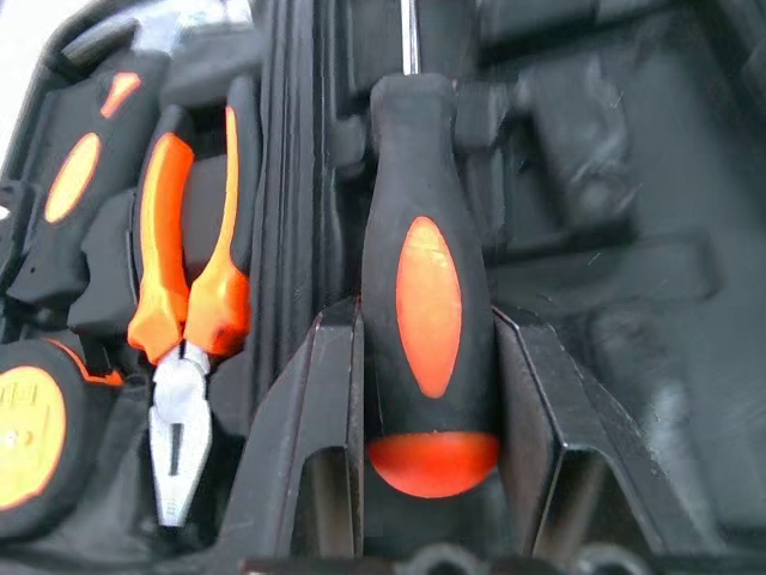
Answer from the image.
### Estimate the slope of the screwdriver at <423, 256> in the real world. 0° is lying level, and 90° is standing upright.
1°

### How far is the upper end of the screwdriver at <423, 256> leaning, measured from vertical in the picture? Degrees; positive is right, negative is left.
-5

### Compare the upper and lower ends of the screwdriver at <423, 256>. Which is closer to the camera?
lower

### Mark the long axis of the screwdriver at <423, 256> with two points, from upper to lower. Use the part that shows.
<402, 0> and <442, 497>

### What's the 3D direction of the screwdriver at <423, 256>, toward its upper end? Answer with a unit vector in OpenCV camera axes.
[-0.04, -0.93, 0.37]

